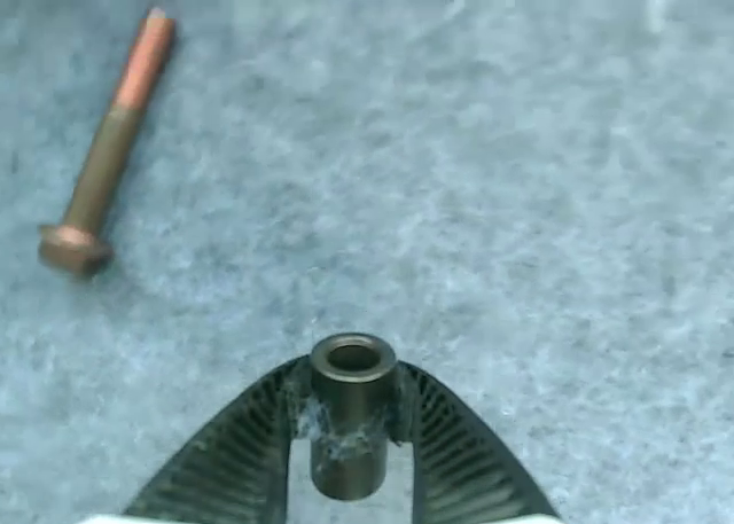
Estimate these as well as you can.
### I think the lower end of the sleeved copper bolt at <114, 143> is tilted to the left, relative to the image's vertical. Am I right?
yep

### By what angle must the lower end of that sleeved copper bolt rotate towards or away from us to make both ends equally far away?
turn it towards us by 1°

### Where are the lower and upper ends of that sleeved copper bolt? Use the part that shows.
<64, 271> and <164, 11>

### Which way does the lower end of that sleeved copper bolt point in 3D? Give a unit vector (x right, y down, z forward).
[-0.39, 0.92, 0.04]

